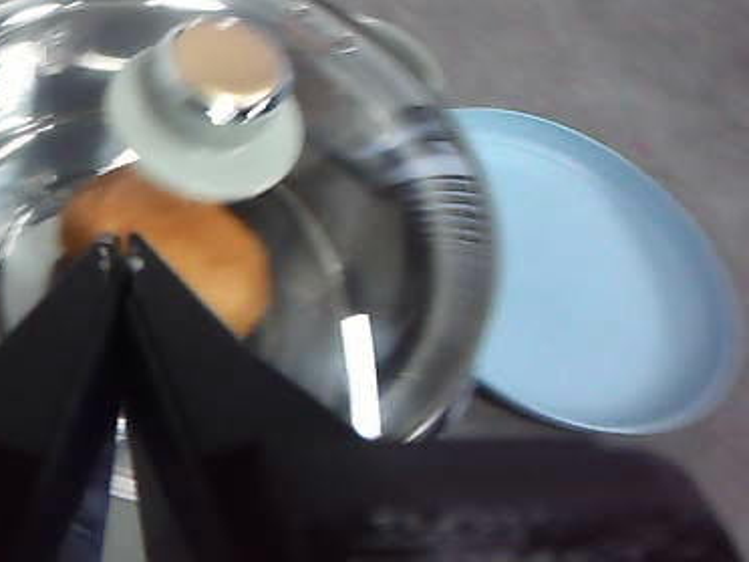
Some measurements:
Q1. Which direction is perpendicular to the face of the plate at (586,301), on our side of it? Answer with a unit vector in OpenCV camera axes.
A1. [0.33, -0.52, -0.79]

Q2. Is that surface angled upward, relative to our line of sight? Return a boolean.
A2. True

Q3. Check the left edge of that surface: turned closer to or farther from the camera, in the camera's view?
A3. Closer

